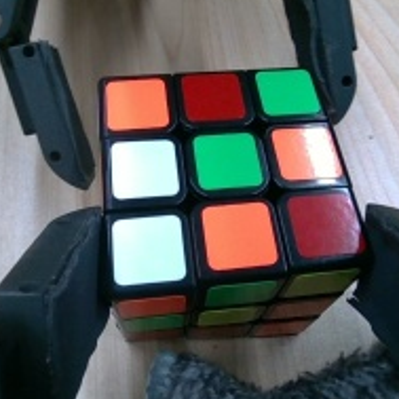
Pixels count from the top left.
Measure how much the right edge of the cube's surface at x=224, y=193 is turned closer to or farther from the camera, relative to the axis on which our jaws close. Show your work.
Normal (right, down, forward): [0.05, -0.43, -0.90]
Line between the fingertips: [1.00, 0.01, 0.01]
Result: 2° farther
